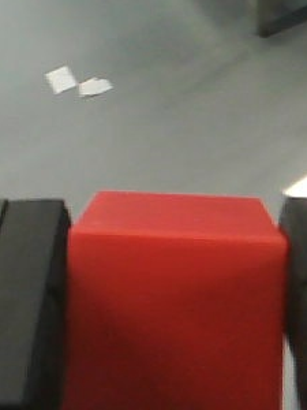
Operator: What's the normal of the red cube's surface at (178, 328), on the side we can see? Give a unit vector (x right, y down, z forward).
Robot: x=-0.03, y=0.42, z=-0.91
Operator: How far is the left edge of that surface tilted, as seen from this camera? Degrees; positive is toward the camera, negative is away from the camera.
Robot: 0
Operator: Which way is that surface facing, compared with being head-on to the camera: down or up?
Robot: Down.
